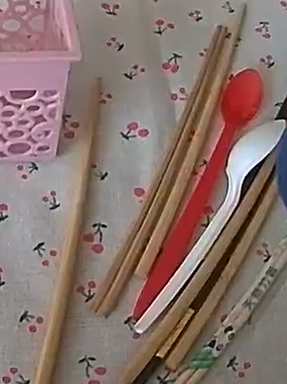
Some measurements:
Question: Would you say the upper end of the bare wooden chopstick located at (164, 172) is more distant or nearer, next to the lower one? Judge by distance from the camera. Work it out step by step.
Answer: Ends: upper (220, 24); lower (99, 314)
Axis, lower to upper (right, down, forward): [0.34, -0.80, 0.50]
Result: more distant

